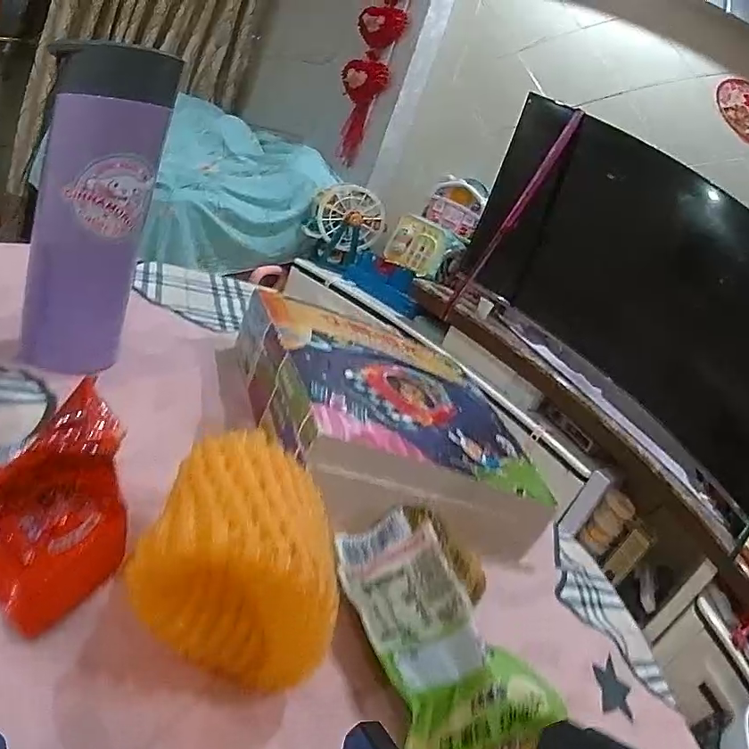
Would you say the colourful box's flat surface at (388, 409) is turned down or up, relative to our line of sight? Up
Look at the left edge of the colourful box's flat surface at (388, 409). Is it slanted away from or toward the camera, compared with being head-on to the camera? Toward
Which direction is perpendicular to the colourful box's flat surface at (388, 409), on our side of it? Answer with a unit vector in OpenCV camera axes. (0.46, -0.82, -0.34)
